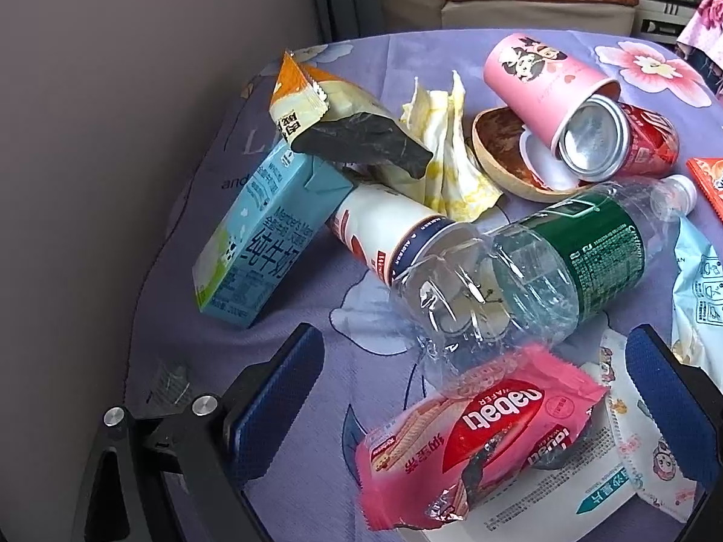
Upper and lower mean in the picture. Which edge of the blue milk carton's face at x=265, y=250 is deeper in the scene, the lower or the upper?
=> Lower.
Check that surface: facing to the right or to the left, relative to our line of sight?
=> Right.
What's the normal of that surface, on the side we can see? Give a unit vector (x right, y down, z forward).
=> (0.46, 0.55, -0.69)
